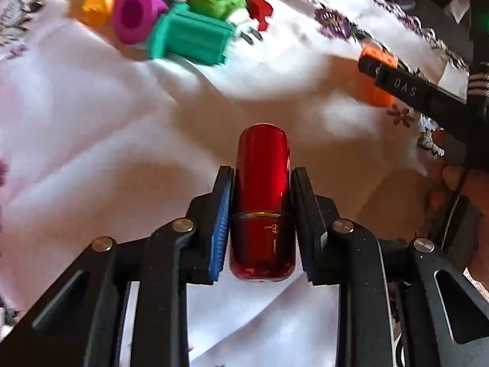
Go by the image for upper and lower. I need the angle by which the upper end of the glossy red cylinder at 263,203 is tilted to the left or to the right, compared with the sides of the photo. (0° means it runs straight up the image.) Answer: left by 1 degree
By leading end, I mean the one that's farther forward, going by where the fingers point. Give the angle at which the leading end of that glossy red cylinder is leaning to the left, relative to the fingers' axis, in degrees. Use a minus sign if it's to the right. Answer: 0
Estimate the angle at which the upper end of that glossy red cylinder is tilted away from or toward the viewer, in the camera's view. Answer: away by 25 degrees
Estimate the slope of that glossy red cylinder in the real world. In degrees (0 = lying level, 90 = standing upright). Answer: 4 degrees
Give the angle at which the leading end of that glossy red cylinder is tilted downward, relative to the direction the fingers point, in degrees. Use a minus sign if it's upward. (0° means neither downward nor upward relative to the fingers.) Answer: -30
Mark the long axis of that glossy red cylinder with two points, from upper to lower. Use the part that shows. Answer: 261,124 and 264,281
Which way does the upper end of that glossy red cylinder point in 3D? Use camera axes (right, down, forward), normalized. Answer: [0.03, -0.89, 0.46]
